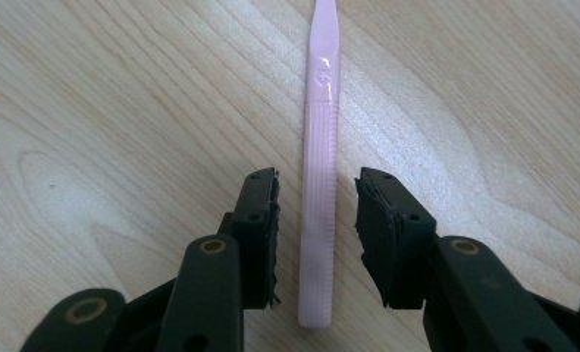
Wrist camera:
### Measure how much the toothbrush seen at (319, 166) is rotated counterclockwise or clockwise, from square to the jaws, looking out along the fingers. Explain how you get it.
Ends: upper (325, 0); lower (313, 328)
Axis, lower to upper (right, down, forward): x=0.03, y=-1.00, z=-0.03
Fingers: x=0.00, y=-0.31, z=0.95
Result: Clockwise by 2 degrees

